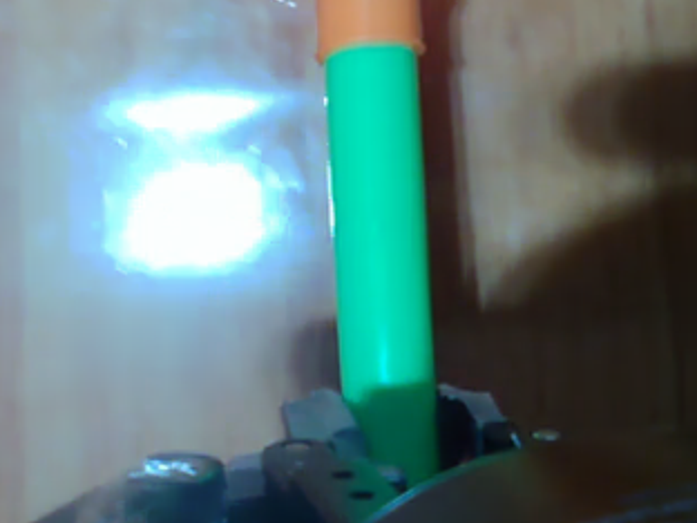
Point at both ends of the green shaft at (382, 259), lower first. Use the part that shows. (397, 482) and (368, 45)
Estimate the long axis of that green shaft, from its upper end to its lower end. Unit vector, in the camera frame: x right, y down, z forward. x=0.06, y=1.00, z=-0.07
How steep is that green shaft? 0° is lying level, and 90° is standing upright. 10 degrees
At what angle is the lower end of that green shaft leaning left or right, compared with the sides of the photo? 4 degrees right
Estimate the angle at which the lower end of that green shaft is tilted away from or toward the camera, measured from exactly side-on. 4 degrees toward the camera
